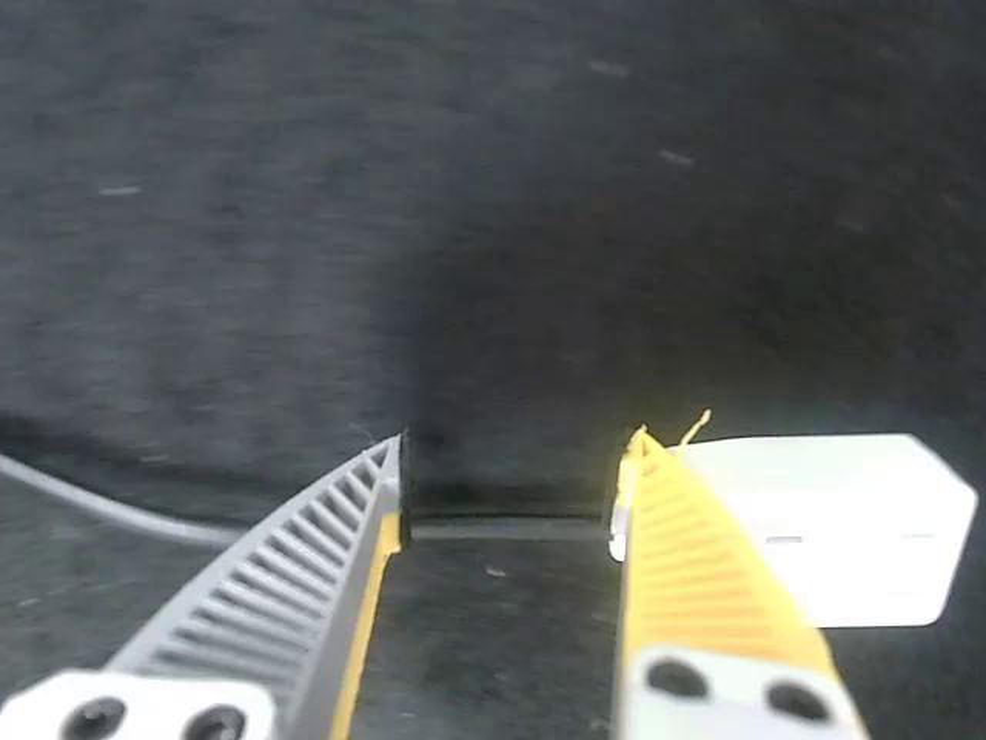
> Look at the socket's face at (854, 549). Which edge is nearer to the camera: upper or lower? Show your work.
Normal (right, down, forward): (0.11, 0.40, -0.91)
Result: the upper edge
